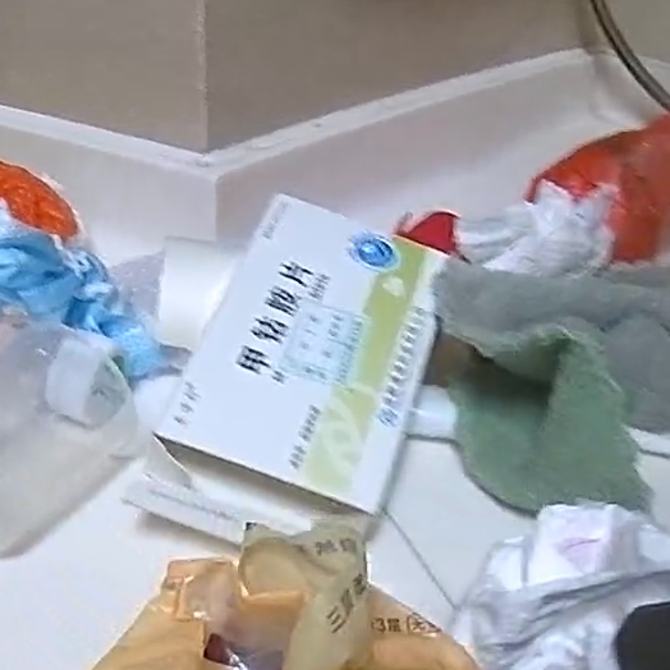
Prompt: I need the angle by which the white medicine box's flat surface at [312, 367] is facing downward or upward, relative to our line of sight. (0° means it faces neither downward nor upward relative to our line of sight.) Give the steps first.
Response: Normal (right, down, forward): x=0.21, y=-0.64, z=-0.74
Result: 39° up

